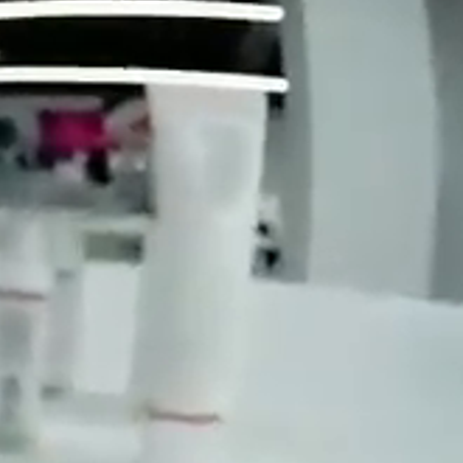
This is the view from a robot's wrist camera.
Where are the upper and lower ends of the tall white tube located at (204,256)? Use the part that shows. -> (207,89) and (181,421)
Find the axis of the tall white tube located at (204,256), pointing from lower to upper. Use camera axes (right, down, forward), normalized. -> (0.08, -1.00, -0.03)
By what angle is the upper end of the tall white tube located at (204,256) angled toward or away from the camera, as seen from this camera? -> 4° toward the camera
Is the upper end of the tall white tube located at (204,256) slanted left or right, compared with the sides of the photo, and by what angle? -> 5° right
